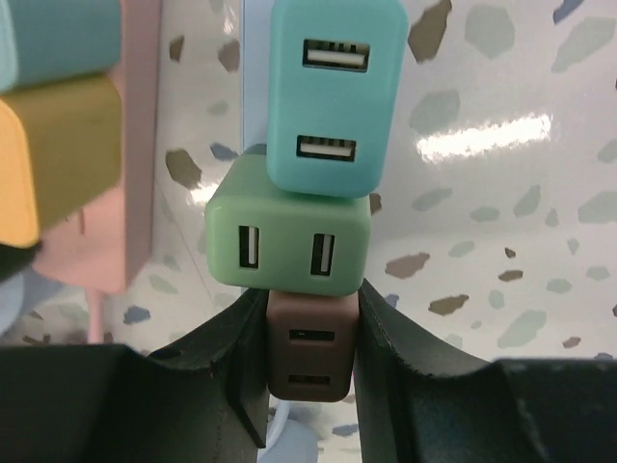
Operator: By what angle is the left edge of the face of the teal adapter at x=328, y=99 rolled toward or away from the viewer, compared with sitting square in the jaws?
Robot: 1° away from the viewer
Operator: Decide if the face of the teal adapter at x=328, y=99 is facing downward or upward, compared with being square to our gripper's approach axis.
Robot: Upward
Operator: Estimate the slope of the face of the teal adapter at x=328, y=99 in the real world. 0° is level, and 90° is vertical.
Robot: 6°
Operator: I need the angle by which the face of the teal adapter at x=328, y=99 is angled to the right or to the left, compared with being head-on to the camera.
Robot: 0°
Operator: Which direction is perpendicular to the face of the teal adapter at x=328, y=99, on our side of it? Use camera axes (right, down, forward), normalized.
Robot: (-0.05, 0.42, -0.91)
